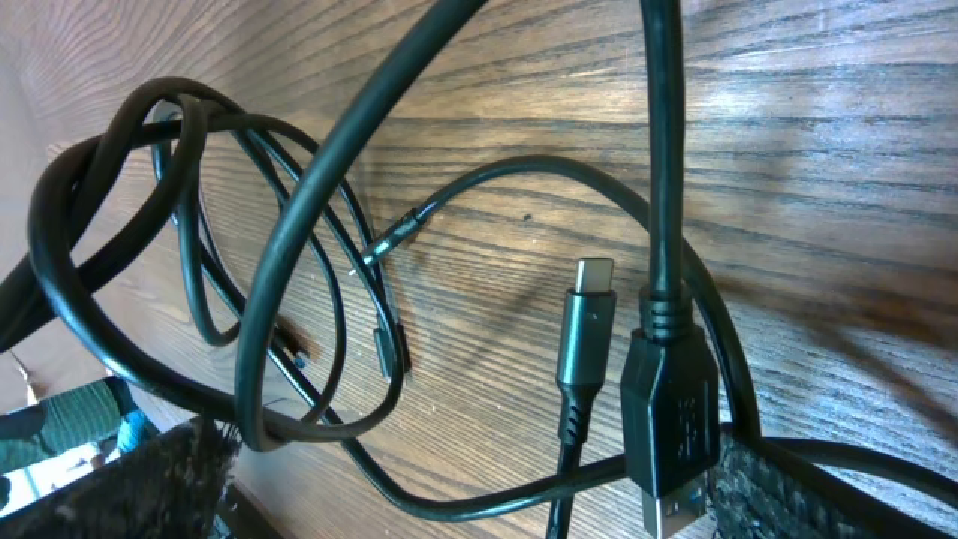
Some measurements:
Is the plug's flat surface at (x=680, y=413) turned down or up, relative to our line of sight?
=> Down
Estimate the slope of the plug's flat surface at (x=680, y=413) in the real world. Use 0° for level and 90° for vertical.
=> 60 degrees
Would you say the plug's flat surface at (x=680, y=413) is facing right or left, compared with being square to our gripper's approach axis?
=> Right
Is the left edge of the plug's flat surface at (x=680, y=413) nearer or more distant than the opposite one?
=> Nearer
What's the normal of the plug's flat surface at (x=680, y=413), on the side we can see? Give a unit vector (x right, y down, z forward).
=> x=0.31, y=0.13, z=-0.94
